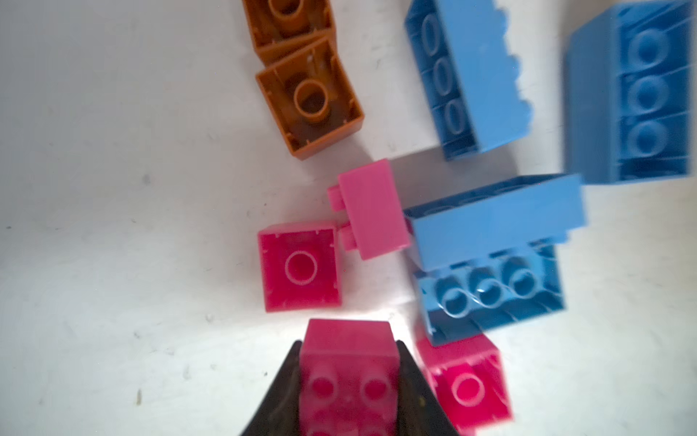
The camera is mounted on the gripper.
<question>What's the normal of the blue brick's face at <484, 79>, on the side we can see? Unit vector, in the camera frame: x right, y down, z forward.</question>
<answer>(0.02, 0.11, -0.99)</answer>
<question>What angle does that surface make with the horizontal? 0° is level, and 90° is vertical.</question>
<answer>1°.</answer>
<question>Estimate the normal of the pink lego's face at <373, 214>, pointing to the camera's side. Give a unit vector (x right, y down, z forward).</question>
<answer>(0.00, 0.12, -0.99)</answer>
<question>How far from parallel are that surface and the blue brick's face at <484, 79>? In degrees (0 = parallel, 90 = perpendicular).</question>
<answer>1°.</answer>
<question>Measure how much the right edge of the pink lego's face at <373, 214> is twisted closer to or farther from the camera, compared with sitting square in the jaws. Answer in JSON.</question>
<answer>{"direction": "closer", "degrees": 1}</answer>
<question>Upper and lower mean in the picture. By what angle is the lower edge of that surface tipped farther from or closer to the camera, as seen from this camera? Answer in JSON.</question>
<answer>{"direction": "farther", "degrees": 6}</answer>
